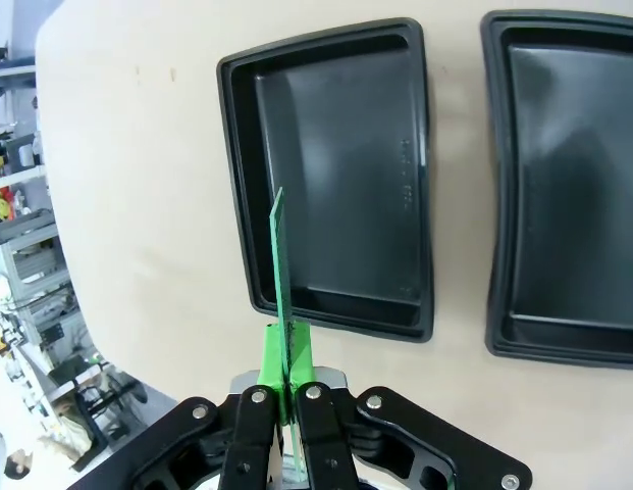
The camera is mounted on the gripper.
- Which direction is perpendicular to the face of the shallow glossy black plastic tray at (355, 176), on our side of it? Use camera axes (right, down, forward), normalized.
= [-0.48, 0.31, -0.82]
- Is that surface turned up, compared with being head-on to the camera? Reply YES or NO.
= NO
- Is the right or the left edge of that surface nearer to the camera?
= The right edge
